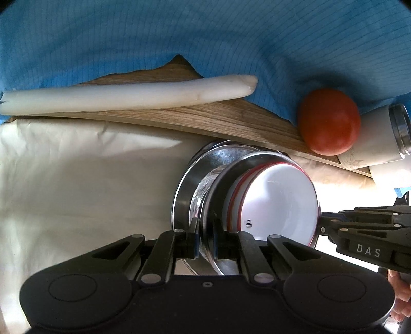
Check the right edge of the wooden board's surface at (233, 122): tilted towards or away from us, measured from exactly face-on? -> away from us
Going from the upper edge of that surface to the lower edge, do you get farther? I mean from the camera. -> no
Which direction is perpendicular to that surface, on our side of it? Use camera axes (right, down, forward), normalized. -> [0.28, -0.16, -0.95]
